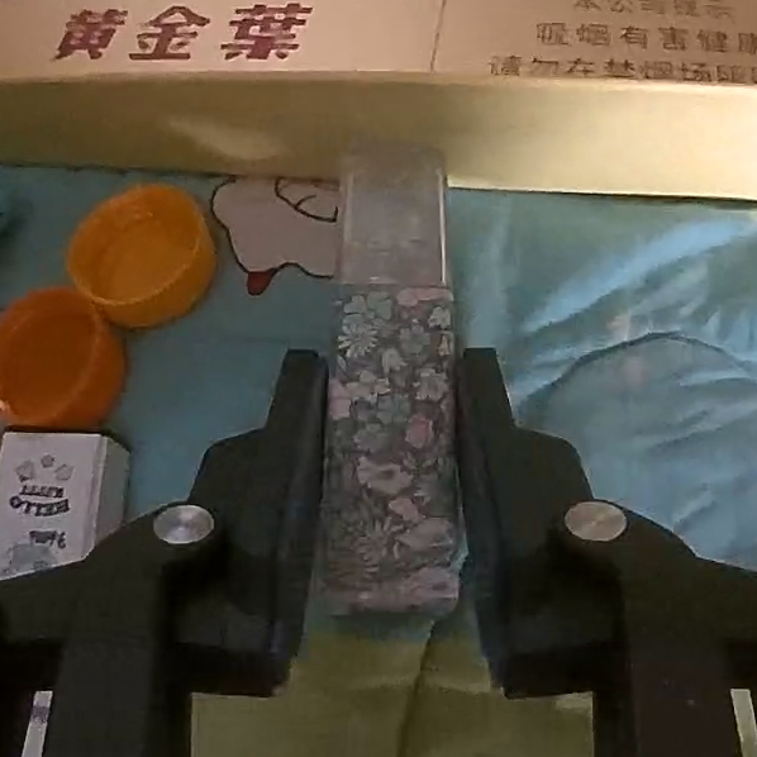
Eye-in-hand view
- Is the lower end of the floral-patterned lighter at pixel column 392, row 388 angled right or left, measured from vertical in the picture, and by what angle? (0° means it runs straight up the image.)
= 0°
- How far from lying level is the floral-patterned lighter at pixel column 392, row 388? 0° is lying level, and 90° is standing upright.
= 2°
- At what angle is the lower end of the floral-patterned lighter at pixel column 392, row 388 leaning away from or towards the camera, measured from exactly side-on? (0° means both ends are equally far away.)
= 27° towards
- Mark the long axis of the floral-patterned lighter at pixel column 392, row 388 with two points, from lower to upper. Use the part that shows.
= column 394, row 619 and column 391, row 155
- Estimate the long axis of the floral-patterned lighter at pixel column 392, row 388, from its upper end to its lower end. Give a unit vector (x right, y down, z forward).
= (0.00, 0.90, -0.43)
